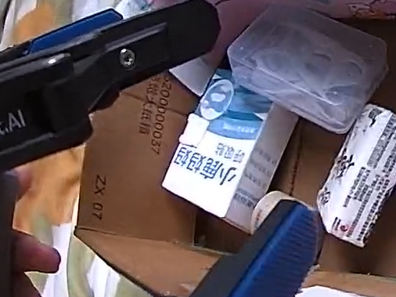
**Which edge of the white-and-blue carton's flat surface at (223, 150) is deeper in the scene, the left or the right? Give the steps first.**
Normal (right, down, forward): (-0.67, -0.40, -0.62)
Result: left

